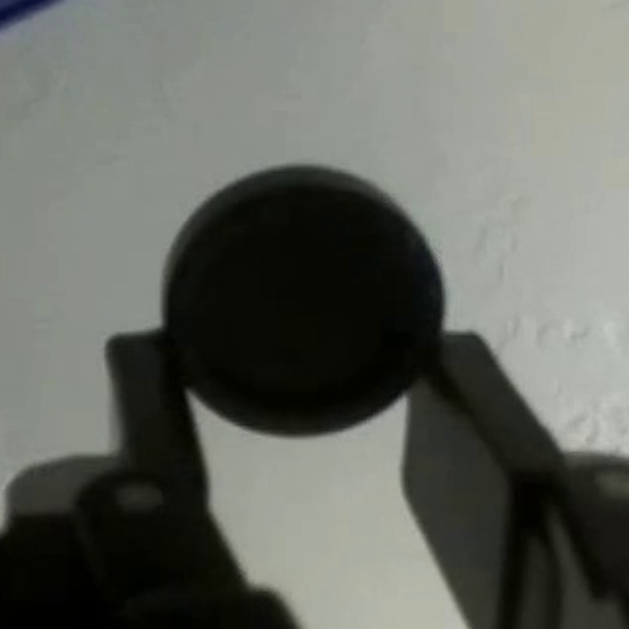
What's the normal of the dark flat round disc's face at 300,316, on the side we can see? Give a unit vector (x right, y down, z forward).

x=0.10, y=0.01, z=-1.00

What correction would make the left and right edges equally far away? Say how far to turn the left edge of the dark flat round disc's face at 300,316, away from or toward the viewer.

Turn it away from the viewer by 5°.

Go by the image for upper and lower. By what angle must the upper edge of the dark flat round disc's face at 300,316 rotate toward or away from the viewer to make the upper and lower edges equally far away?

Turn it away from the viewer by 1°.

